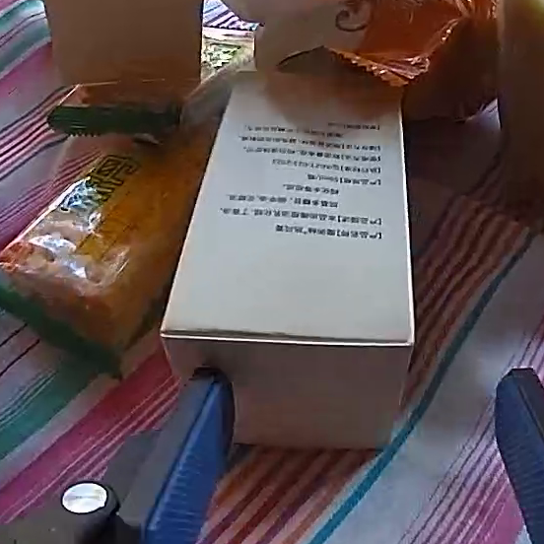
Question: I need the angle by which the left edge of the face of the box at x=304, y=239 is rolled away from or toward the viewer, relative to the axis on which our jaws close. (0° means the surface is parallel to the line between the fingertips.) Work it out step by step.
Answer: Normal (right, down, forward): (-0.06, -0.63, -0.77)
Line between the fingertips: (0.99, 0.01, -0.13)
Result: Toward the viewer by 2 deg

